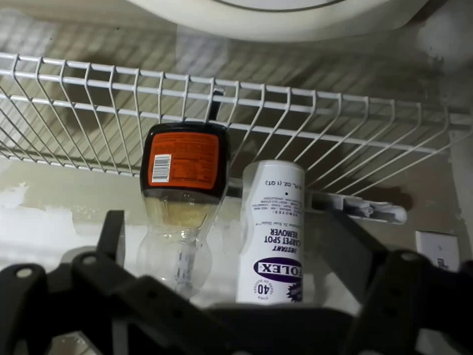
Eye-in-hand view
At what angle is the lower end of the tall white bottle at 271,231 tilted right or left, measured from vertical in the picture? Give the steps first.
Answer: Ends: lower 268,306; upper 274,160
Result: Left by 2°
